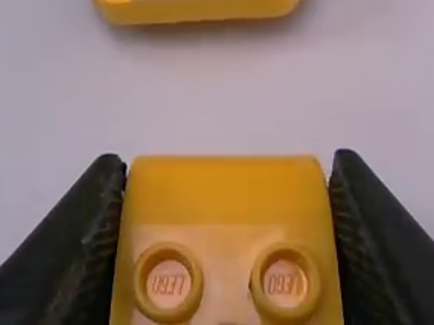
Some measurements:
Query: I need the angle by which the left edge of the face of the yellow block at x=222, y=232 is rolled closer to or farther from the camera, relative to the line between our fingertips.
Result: 0°
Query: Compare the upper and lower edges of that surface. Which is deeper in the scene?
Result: the upper edge
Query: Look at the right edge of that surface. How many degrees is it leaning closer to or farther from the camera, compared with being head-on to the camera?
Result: closer to the camera by 1°
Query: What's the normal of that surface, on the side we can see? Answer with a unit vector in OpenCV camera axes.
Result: x=-0.03, y=-0.45, z=-0.89
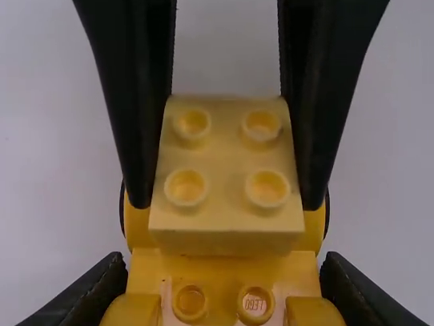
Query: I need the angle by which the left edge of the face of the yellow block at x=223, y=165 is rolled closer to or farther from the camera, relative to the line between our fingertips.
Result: farther from the camera by 1°
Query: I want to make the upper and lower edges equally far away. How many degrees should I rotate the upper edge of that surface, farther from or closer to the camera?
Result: turn it closer to the camera by 24°
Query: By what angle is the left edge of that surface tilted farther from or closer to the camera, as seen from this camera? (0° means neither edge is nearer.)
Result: 0°
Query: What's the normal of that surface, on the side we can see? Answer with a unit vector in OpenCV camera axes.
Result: x=-0.02, y=-0.42, z=-0.91
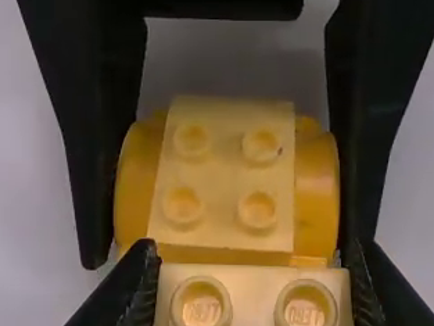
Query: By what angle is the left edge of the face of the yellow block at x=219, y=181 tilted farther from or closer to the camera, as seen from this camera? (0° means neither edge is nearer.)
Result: closer to the camera by 1°
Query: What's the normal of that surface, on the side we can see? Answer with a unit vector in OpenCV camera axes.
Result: x=0.01, y=-0.50, z=-0.87
